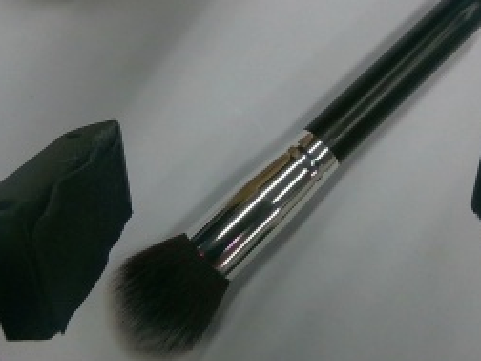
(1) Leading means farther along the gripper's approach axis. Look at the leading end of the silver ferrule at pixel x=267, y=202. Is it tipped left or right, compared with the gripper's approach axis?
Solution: Right
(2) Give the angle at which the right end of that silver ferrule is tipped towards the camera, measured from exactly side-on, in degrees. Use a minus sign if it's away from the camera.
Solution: -5
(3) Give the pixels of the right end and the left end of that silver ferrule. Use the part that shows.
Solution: x=326, y=146 and x=207, y=261
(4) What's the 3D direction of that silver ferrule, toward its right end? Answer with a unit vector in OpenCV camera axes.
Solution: [0.73, -0.68, 0.07]
